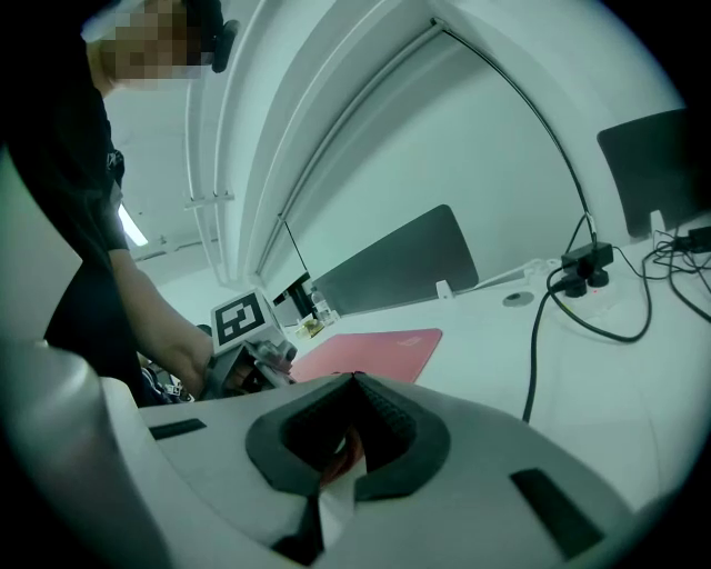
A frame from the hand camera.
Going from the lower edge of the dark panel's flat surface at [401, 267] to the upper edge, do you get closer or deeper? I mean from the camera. closer
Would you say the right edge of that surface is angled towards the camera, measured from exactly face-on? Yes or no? yes
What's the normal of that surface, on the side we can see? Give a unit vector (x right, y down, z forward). x=-0.65, y=0.38, z=-0.66
